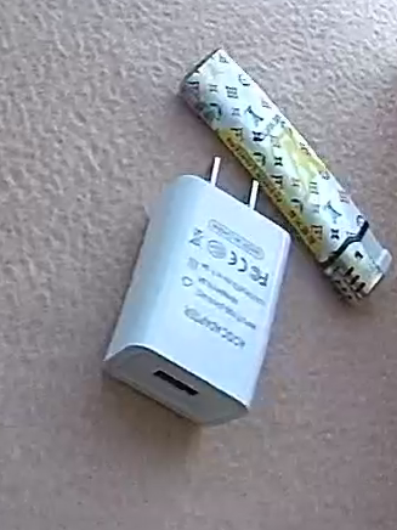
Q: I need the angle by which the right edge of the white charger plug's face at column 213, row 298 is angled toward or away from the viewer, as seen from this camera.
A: Away by 31°
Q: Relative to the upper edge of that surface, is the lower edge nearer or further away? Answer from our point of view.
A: Nearer
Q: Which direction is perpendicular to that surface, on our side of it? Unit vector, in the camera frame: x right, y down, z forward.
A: [0.47, -0.36, -0.81]
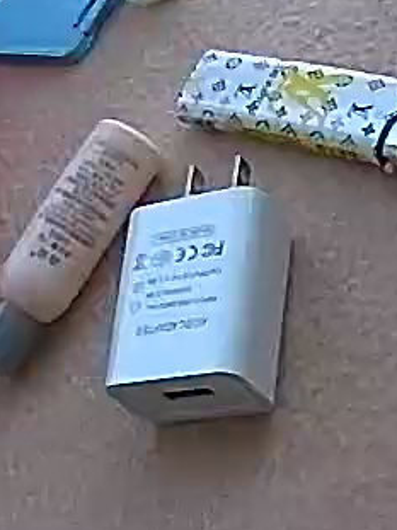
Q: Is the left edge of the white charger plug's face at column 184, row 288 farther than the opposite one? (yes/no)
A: Yes
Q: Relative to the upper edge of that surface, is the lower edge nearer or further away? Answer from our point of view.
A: Nearer
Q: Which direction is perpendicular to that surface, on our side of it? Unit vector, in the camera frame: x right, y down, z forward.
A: [-0.47, -0.47, -0.74]
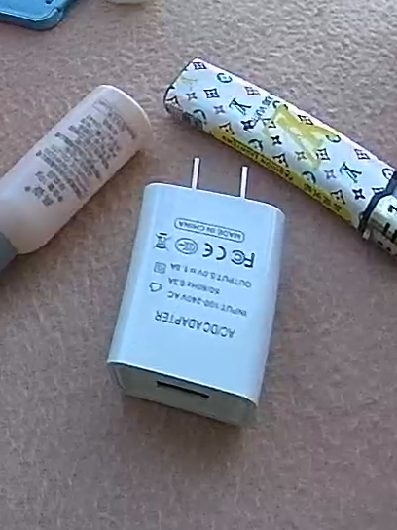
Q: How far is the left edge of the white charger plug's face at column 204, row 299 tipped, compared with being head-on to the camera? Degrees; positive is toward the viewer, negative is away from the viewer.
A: 1
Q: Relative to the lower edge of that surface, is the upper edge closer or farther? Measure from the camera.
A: Farther
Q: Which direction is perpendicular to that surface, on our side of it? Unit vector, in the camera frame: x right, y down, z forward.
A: [0.00, -0.47, -0.88]
